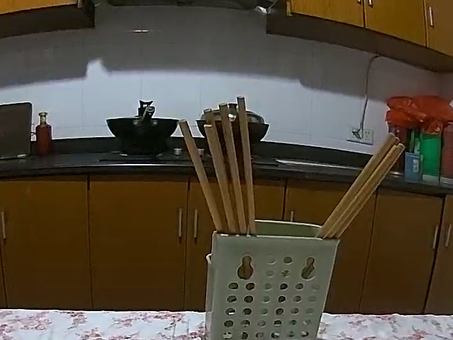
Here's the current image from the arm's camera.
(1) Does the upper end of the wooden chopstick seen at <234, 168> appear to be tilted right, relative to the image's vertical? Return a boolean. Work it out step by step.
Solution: Ends: upper <222, 103>; lower <243, 233>
Result: False
